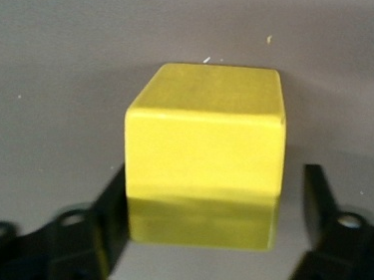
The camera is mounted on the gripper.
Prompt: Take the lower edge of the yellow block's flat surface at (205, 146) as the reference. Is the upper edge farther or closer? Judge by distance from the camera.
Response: Closer.

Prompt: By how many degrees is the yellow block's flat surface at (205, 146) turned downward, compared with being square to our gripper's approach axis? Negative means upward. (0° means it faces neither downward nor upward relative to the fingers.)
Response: 14

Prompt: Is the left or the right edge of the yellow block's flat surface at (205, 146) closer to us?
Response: Right.

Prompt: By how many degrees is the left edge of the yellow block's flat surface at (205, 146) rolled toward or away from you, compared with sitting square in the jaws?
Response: Away by 4°.

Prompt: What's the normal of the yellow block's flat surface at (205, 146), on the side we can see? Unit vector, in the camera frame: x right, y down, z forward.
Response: [-0.20, 0.57, -0.80]

